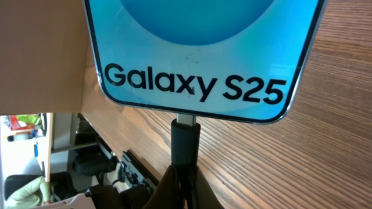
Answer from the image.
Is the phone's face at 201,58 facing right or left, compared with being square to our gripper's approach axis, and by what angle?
11 degrees left
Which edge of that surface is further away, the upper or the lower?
lower
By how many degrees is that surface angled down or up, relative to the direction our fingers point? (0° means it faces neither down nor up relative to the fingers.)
2 degrees down
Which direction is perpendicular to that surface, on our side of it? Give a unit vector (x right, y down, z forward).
(-0.19, 0.45, -0.87)
